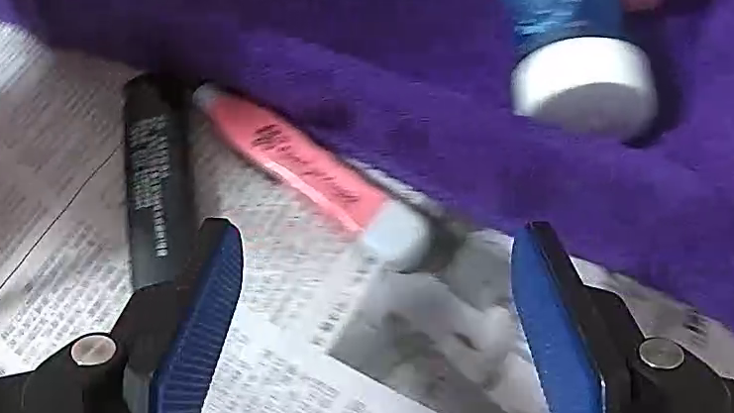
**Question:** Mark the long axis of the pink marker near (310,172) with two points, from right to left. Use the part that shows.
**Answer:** (424,253) and (197,87)

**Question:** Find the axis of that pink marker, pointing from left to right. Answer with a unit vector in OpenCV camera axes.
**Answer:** [0.77, 0.54, -0.34]

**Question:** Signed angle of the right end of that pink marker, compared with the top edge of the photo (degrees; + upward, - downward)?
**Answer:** -36

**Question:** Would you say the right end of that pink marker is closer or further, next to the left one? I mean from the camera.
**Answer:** closer

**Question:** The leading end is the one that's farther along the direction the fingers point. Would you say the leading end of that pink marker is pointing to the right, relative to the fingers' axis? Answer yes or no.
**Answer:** no

